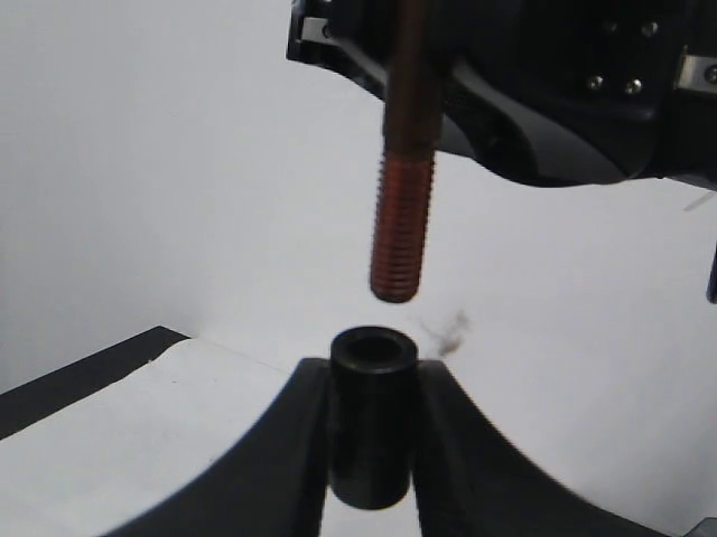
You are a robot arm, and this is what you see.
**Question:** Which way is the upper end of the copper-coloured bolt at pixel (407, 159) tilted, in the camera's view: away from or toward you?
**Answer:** toward

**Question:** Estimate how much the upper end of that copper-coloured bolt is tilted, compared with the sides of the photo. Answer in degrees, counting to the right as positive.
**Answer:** 4

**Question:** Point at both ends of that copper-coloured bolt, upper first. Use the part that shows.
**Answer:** (417, 0) and (398, 303)

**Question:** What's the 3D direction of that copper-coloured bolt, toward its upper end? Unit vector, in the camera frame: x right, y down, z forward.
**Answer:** x=0.03, y=-0.90, z=-0.43

